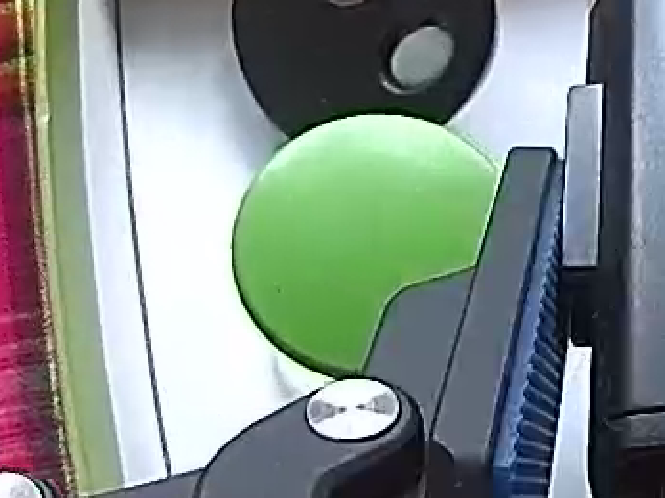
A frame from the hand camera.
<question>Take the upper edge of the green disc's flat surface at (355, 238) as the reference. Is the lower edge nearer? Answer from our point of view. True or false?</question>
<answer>true</answer>
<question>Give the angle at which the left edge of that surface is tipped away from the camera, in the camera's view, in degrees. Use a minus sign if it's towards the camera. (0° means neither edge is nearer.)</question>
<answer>9</answer>
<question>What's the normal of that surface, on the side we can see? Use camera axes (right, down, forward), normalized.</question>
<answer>[-0.16, -0.37, -0.91]</answer>
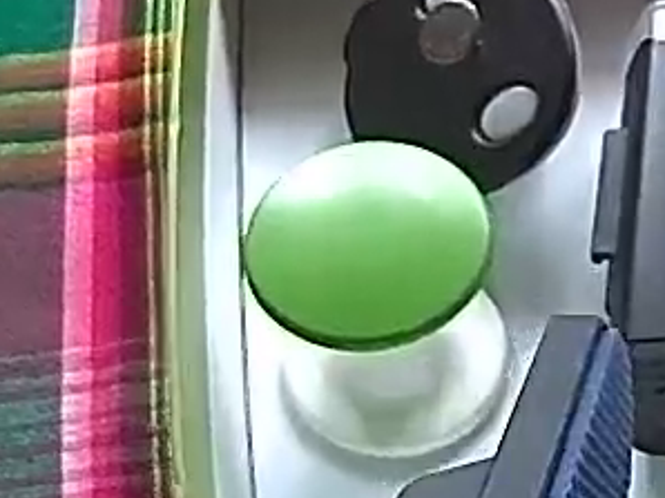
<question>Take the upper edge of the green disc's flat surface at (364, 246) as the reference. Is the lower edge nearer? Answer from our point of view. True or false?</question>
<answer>true</answer>
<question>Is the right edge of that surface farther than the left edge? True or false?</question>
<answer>false</answer>
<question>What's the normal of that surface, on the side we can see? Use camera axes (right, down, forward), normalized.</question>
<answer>[-0.13, -0.57, -0.81]</answer>
